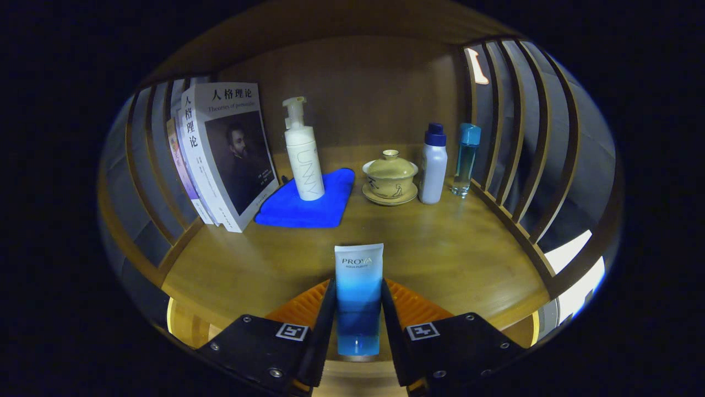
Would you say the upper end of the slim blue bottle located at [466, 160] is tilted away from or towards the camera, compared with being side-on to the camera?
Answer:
Towards the camera
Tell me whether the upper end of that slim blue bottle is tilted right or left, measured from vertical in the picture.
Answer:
Right
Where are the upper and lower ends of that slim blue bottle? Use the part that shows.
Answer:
[470, 123] and [458, 196]
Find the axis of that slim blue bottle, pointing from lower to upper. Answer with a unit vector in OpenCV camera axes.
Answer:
x=-0.16, y=-0.78, z=-0.60
